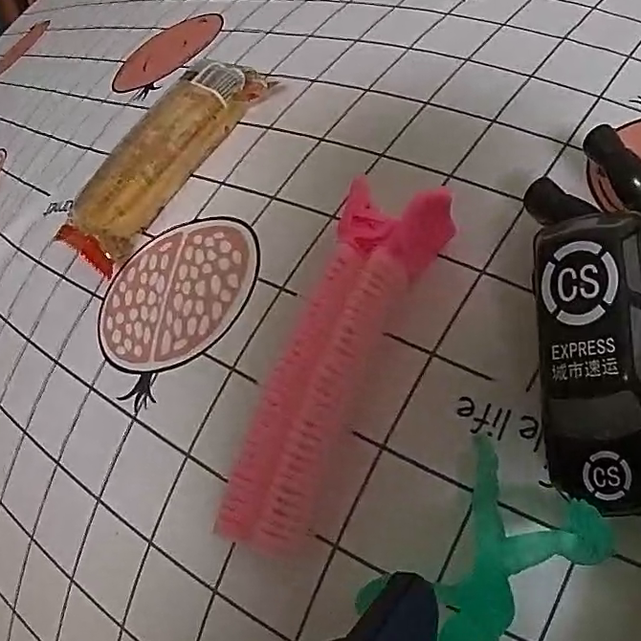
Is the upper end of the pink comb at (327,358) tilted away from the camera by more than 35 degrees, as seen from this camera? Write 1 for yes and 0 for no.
0
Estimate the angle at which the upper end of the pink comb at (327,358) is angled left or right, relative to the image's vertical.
right by 24 degrees
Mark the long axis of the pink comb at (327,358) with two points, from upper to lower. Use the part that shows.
(424,175) and (255,551)
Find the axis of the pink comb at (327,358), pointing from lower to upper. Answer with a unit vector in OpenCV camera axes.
[0.43, -0.85, 0.30]
